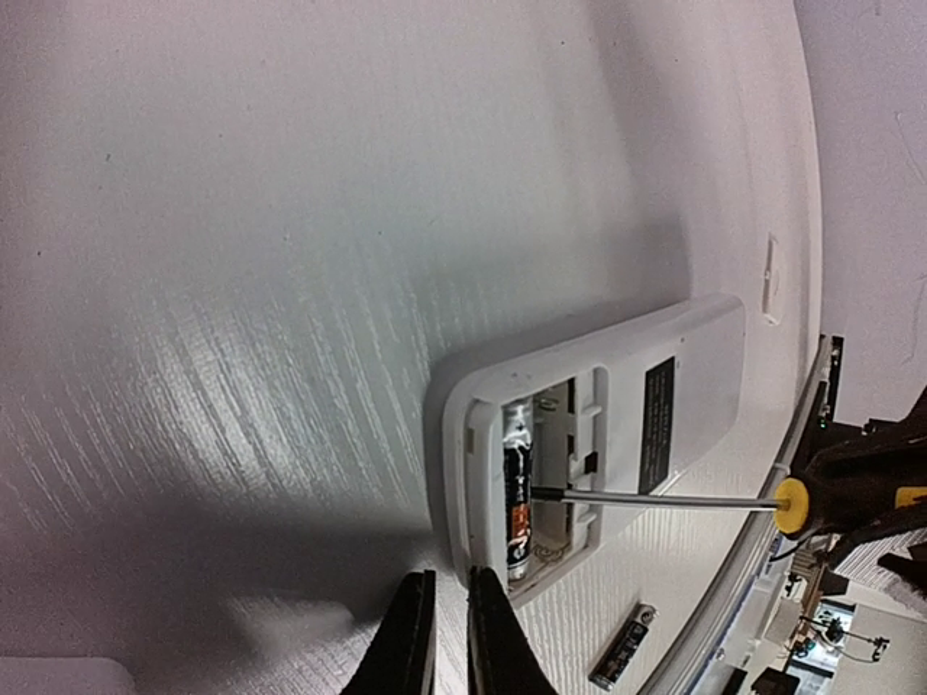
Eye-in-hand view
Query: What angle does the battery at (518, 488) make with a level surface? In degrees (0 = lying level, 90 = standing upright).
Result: 0 deg
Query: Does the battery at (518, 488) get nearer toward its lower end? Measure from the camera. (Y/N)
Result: N
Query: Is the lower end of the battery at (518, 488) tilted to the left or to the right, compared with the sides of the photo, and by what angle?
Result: 1 deg right
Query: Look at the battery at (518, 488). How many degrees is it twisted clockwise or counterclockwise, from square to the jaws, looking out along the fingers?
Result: 4 deg CCW
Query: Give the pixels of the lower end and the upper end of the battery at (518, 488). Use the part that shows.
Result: (519, 579) and (516, 397)
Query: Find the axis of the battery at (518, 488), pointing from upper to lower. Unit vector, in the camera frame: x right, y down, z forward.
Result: [0.06, 0.97, 0.23]
